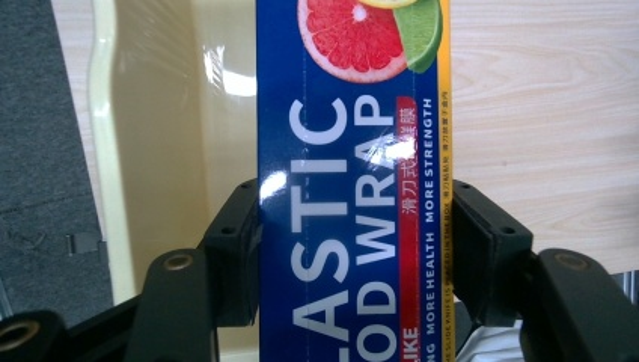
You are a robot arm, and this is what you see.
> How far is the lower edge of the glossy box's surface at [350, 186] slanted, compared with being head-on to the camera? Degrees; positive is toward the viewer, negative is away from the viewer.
0
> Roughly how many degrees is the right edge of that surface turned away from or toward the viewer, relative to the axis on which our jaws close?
2° away from the viewer.
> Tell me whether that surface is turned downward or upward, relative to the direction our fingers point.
Upward.
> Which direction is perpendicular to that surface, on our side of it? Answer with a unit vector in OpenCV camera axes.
(0.03, -0.01, -1.00)
